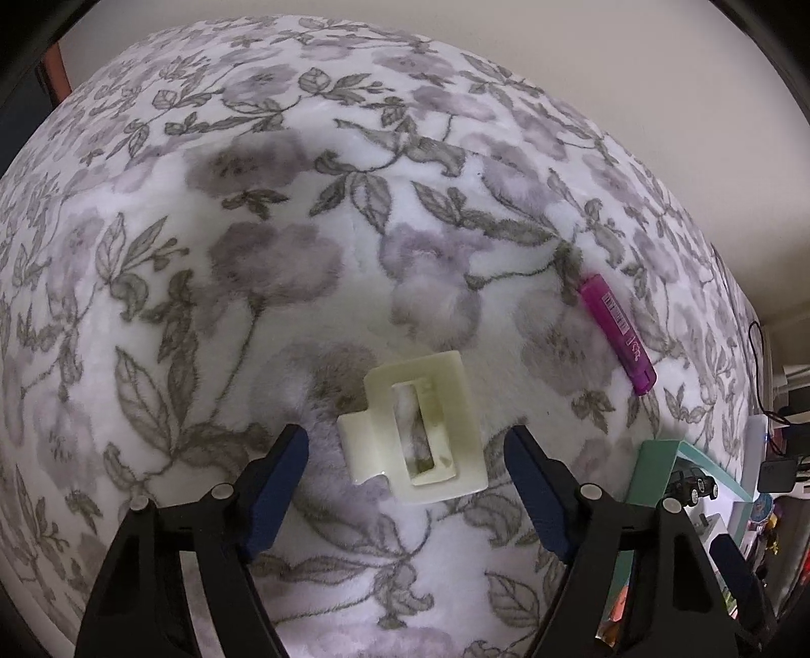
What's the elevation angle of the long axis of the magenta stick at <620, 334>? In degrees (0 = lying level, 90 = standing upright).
1 degree
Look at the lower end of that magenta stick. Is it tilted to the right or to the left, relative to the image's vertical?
To the right
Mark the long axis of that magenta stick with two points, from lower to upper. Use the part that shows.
<650, 391> and <586, 279>
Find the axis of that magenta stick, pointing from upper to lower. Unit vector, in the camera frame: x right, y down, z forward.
(0.59, 0.80, -0.12)
